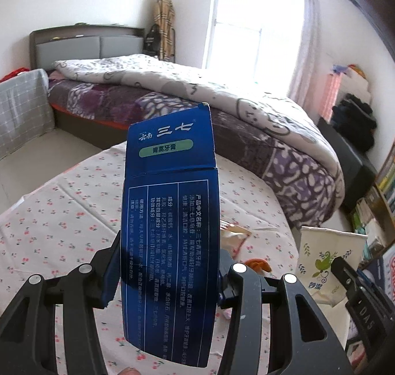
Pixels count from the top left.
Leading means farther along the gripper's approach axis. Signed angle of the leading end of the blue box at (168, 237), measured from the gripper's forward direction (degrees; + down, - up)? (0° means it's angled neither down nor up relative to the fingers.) -61
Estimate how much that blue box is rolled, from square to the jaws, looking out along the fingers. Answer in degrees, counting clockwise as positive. 2
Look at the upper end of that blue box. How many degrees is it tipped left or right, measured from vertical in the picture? 2° right
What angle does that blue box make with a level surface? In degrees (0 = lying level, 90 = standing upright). 31°
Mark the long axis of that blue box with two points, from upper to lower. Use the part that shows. (170, 102) and (163, 368)
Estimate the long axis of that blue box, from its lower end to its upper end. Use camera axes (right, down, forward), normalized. [-0.02, -0.97, 0.25]
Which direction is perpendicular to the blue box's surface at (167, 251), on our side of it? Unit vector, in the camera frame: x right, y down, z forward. [-0.21, -0.25, -0.95]
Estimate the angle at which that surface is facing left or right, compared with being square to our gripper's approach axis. 27° left
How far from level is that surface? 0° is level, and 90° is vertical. 40°
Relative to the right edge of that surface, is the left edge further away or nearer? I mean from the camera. further away
